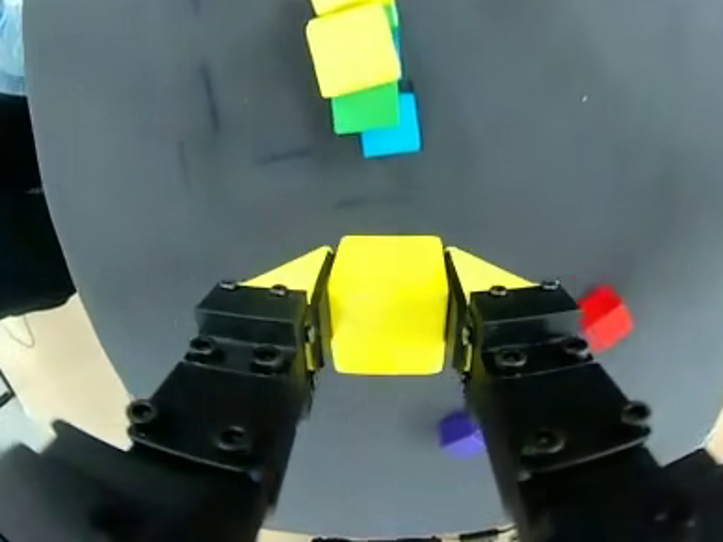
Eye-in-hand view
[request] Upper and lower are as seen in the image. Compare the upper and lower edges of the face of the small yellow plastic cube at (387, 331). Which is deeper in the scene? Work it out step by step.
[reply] Normal (right, down, forward): (-0.14, 0.52, -0.84)
Result: lower
